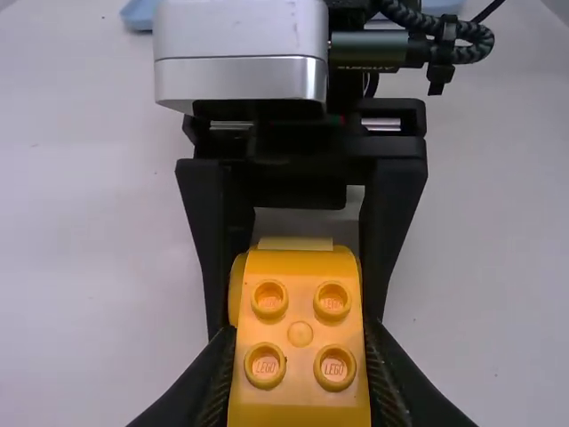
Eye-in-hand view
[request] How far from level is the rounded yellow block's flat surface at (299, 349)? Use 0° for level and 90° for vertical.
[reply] 5 degrees
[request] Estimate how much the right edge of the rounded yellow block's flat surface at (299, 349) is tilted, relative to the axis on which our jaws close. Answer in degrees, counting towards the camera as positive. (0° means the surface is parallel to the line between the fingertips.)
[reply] 2
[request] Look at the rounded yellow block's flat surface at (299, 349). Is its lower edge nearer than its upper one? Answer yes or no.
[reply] Yes
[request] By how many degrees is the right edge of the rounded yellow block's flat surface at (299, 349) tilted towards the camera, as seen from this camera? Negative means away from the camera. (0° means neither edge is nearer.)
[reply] 1
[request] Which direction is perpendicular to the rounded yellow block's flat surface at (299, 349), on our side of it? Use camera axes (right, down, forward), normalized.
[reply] (-0.06, -0.58, -0.82)
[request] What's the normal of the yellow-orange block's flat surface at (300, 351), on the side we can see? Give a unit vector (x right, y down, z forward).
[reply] (-0.06, -0.57, -0.82)
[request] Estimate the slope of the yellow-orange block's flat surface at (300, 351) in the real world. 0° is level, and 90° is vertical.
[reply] 5 degrees
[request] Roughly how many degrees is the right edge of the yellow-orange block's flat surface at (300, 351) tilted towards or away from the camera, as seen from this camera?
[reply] Towards by 2 degrees
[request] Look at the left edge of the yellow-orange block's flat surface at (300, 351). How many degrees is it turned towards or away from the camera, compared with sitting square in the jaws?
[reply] Away by 2 degrees
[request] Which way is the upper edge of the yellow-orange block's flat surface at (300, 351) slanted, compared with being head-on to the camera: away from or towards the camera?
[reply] Away
